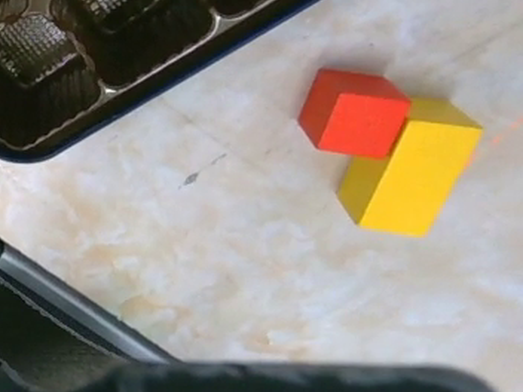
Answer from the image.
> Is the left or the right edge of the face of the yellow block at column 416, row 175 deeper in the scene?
The right edge.
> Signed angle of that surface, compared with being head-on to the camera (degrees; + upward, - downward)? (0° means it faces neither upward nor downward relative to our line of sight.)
-33
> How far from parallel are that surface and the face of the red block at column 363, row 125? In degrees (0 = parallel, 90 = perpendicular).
3°.
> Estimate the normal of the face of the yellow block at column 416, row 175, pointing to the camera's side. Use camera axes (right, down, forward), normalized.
(0.23, 0.53, -0.82)
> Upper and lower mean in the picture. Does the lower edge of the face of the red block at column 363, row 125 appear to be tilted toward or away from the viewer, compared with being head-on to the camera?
Away from the viewer.
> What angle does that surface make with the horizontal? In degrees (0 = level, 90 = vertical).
2°.
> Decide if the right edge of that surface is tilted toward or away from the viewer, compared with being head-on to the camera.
Away from the viewer.
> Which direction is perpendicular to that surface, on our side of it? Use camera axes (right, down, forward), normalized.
(0.21, 0.50, -0.84)
